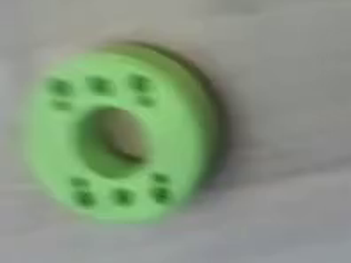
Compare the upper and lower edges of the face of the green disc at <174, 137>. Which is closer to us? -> The upper edge.
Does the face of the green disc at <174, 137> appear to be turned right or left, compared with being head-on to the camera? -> Left.
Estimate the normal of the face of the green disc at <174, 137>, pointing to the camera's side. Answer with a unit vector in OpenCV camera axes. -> x=-0.48, y=0.38, z=-0.79
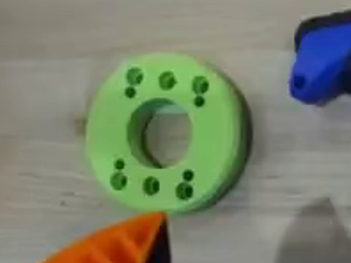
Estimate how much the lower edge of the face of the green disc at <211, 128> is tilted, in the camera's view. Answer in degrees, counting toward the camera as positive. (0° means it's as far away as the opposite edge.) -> 7
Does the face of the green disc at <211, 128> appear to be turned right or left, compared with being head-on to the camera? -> Left.
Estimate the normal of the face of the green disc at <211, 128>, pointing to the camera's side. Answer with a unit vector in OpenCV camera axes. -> x=-0.39, y=-0.11, z=-0.92
